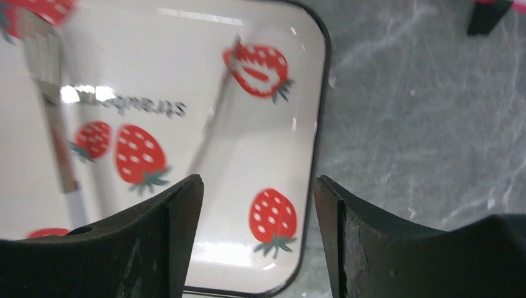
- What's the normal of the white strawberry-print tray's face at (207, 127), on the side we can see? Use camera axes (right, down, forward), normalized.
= (0.01, 0.05, -1.00)
